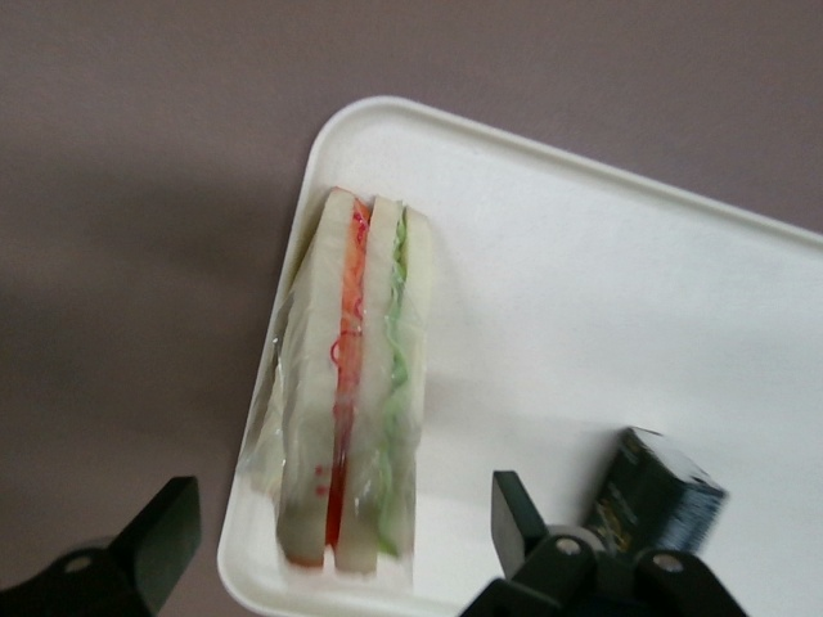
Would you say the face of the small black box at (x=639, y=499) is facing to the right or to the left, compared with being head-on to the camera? left
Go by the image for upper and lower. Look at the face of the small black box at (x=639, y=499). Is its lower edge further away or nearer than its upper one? nearer
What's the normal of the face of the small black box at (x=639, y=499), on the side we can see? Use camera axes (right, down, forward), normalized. (-0.95, -0.28, -0.14)
